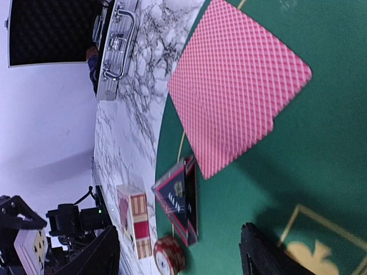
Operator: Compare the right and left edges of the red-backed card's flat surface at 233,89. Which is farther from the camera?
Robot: Left.
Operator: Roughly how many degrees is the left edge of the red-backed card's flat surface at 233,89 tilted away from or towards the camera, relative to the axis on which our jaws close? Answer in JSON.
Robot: {"direction": "away", "degrees": 57}
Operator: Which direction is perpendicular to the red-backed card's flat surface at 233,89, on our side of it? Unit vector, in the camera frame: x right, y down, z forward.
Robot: [-0.83, 0.04, -0.56]
